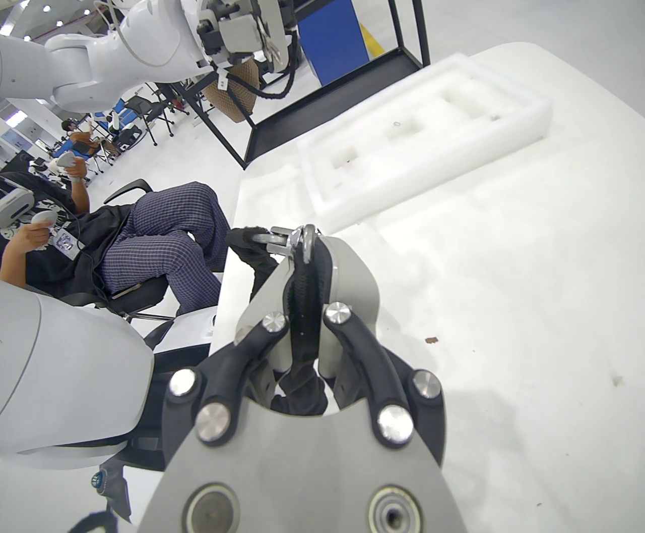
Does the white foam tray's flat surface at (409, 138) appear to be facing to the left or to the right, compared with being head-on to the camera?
To the left.

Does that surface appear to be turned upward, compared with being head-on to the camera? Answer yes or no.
Yes.

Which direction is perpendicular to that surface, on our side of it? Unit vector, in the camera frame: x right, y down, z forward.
[-0.44, -0.41, -0.80]

